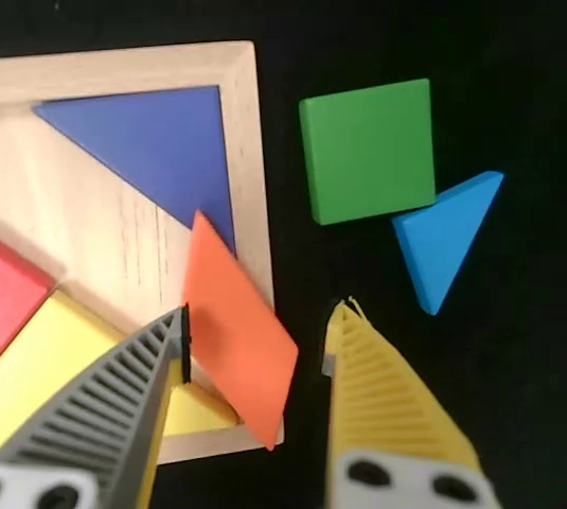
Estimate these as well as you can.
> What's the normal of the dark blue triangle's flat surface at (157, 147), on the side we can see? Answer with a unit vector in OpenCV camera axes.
(0.19, 0.30, -0.94)
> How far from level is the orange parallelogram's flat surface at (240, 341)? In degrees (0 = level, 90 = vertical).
2°
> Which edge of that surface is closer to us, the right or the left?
the left edge
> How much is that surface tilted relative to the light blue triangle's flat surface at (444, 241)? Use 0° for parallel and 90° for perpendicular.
3°
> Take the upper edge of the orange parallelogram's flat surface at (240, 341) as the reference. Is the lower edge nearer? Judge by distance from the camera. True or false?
false
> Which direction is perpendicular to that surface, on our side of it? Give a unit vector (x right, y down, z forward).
(0.26, 0.21, -0.94)
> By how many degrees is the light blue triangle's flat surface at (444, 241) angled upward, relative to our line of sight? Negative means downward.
-16
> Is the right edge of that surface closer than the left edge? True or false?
false
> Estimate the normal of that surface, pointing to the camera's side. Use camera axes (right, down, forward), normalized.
(0.25, 0.26, -0.93)
